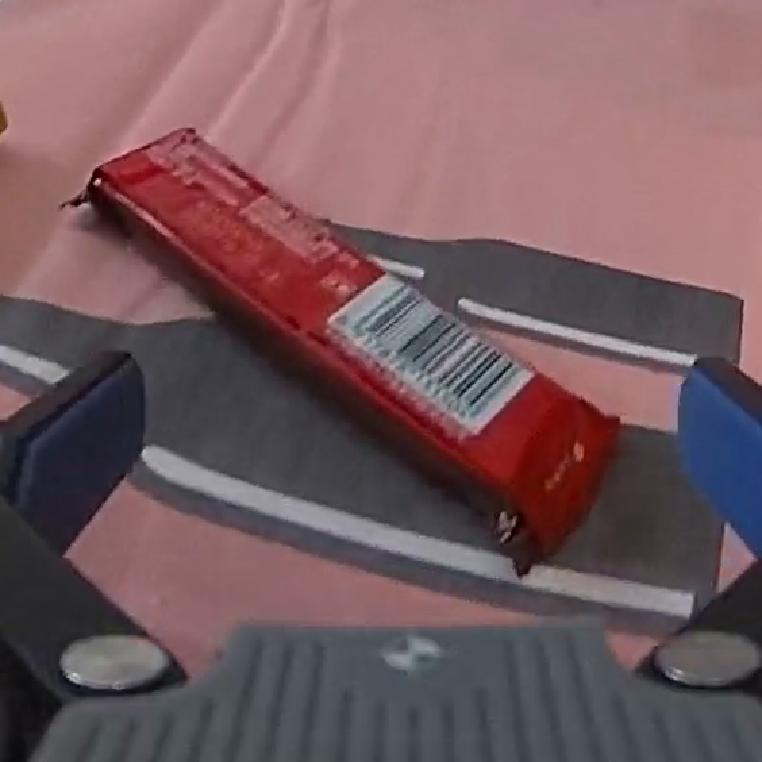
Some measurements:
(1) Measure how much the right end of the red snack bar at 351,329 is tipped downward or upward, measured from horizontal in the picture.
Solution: 37 degrees down.
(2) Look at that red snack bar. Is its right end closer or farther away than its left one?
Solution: Closer.
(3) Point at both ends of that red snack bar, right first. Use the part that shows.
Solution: 593,504 and 116,144
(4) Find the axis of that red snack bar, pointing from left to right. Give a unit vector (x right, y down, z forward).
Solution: [0.75, 0.57, -0.33]
